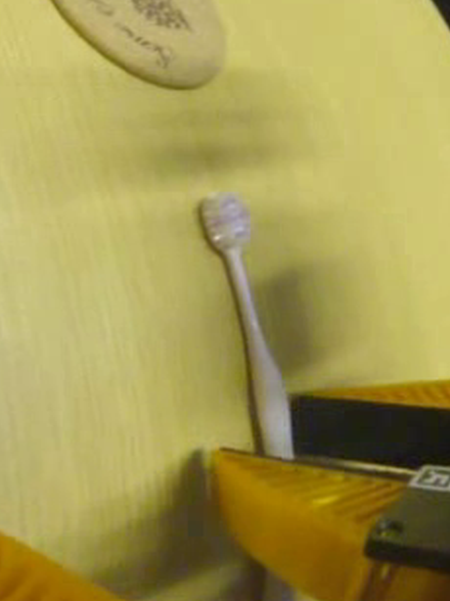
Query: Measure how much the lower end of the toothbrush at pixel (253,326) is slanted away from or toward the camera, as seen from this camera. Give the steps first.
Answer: Ends: lower (277,461); upper (210,195)
Axis, upper to lower (right, down, forward): (0.28, 0.96, 0.01)
Result: Away from the camera by 4°.
